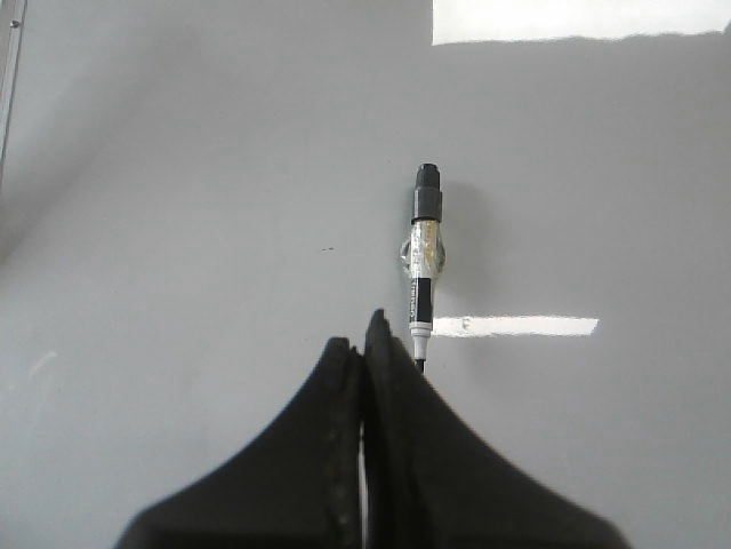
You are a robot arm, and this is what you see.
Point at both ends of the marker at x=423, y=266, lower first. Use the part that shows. x=418, y=370 and x=429, y=164
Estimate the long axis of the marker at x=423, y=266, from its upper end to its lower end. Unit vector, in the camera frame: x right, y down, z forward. (-0.08, 0.97, -0.21)
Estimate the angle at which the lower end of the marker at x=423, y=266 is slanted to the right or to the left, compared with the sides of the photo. 3° left.
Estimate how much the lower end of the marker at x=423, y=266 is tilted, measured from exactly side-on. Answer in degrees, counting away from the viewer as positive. -14
